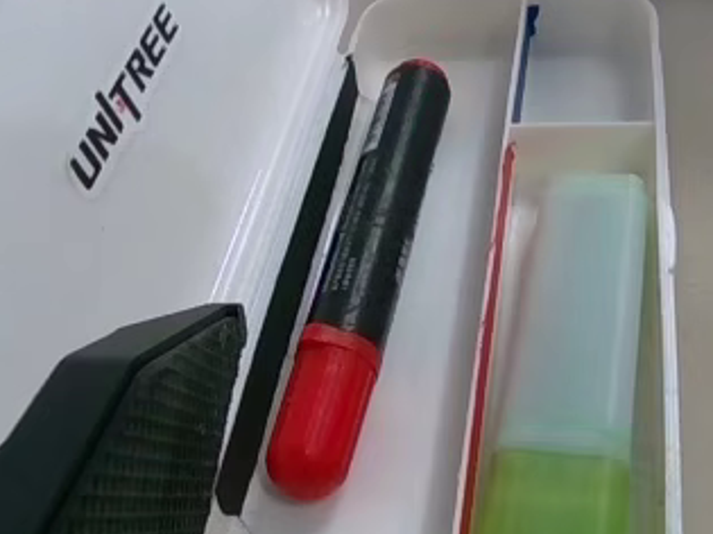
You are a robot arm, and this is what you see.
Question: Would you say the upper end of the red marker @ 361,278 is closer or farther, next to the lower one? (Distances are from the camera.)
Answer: Farther.

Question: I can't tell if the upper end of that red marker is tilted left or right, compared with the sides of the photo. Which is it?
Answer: Right.

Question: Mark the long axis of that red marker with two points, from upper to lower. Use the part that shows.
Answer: 424,60 and 298,499

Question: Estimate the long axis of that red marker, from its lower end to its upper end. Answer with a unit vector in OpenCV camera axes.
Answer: (0.23, -0.78, 0.58)

